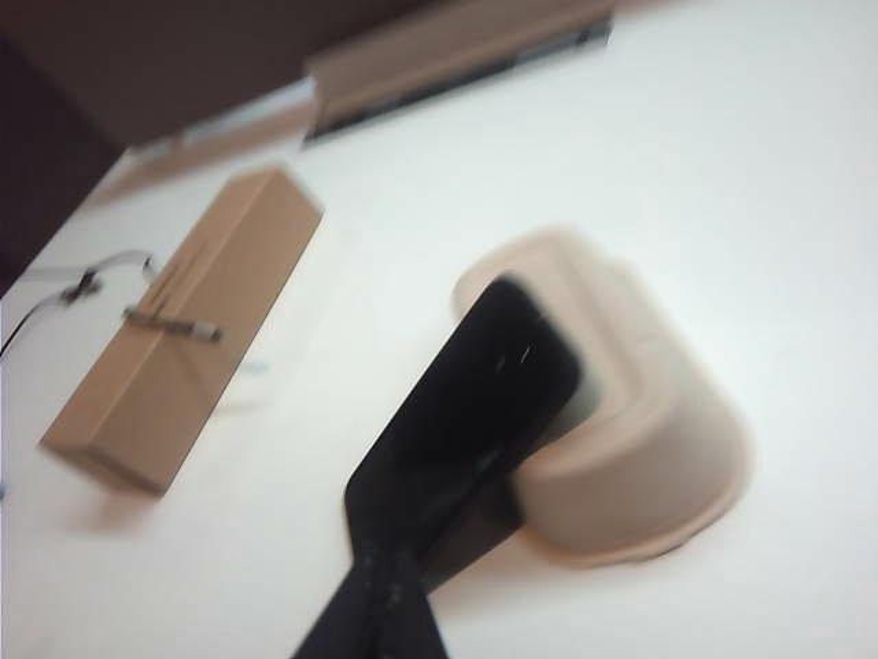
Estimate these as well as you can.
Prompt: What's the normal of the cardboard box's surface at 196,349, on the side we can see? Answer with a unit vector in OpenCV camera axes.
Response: x=0.83, y=-0.09, z=-0.55

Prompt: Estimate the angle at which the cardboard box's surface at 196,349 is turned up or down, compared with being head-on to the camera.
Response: 5° up

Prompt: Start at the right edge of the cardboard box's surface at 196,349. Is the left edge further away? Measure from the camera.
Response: nope

